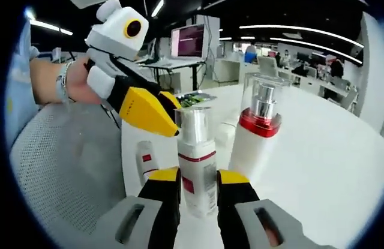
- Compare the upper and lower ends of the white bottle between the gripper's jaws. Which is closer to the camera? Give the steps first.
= Ends: lower column 203, row 217; upper column 192, row 107
Axis, upper to lower (right, down, forward): x=0.09, y=0.98, z=0.18
Result: Upper.
